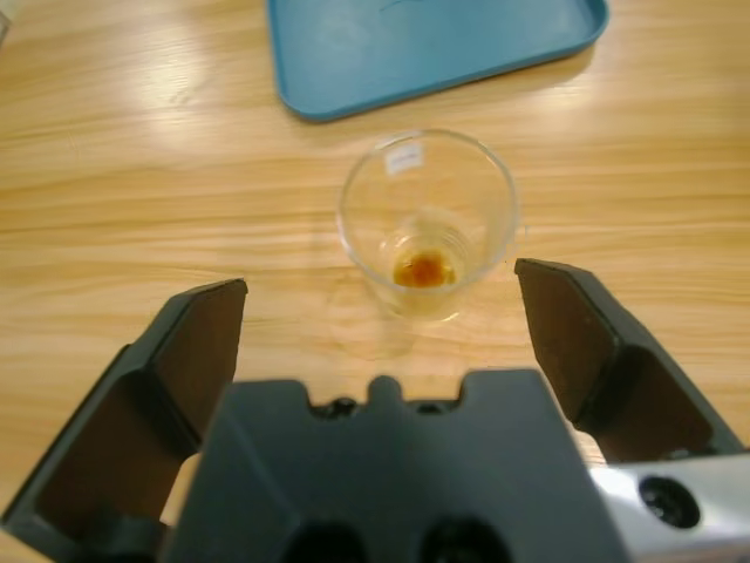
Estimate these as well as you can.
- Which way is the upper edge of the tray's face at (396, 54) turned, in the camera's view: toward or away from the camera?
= Away
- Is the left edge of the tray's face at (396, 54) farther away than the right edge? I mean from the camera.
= Yes
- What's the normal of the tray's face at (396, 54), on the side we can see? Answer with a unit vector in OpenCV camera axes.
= x=-0.17, y=-0.29, z=-0.94
